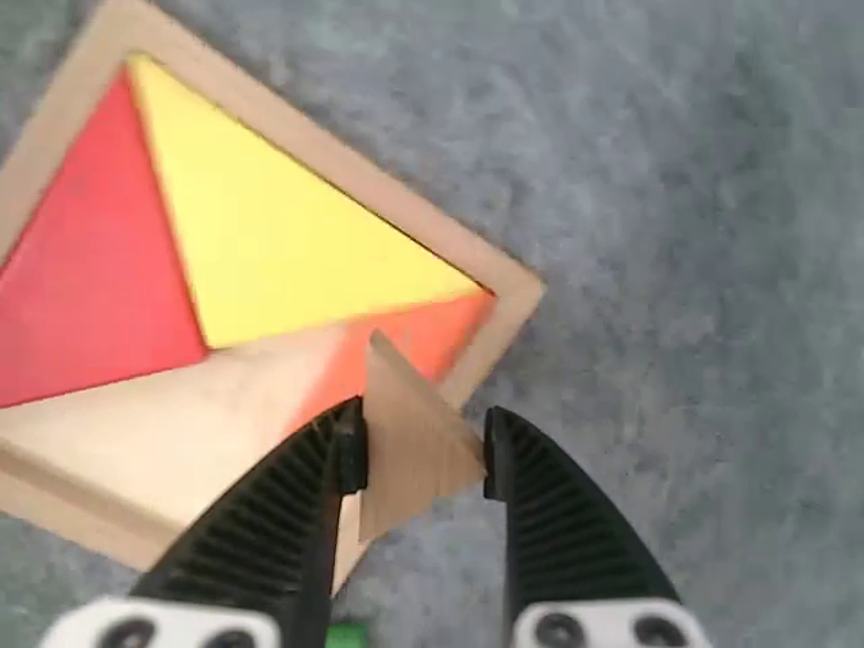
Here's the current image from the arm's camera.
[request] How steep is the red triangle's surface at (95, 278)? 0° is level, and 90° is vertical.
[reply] 1°
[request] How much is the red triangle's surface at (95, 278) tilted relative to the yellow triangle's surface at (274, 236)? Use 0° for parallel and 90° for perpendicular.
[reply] 2°
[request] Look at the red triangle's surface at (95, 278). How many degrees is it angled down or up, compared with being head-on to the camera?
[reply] 7° down
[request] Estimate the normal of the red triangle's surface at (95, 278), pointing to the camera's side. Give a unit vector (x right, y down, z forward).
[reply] x=0.12, y=0.17, z=-0.98
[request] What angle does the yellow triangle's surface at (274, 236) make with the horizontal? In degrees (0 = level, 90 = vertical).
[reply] 1°
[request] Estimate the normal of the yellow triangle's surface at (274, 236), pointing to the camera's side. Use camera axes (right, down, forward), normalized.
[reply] x=0.10, y=0.20, z=-0.97
